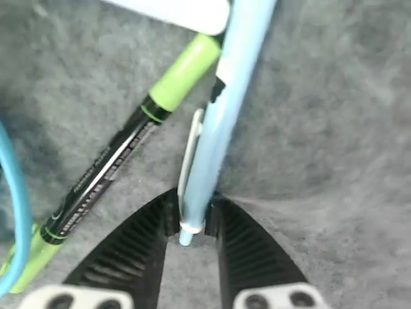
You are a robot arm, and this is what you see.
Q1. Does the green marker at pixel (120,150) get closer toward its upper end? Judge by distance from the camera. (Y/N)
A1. Y

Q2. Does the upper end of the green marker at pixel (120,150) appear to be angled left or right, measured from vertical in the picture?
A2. Right

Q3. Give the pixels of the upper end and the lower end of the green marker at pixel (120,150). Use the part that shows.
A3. (215,32) and (7,290)

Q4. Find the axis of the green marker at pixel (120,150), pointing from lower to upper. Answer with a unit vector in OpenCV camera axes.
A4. x=0.65, y=-0.69, z=-0.31

